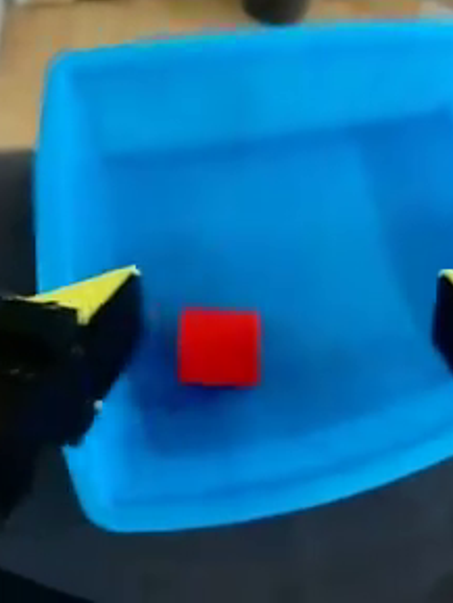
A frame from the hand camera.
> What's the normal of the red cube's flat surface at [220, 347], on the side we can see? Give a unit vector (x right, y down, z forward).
[0.01, -0.10, -0.99]
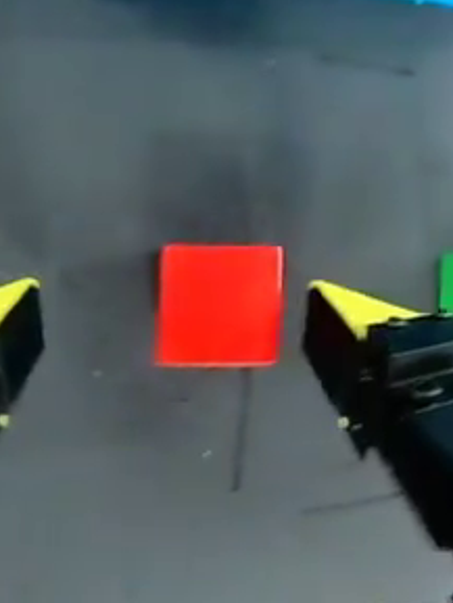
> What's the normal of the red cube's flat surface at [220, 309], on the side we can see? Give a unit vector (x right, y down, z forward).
[0.13, 0.11, -0.99]
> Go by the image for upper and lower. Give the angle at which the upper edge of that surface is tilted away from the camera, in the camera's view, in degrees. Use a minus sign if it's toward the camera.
-7
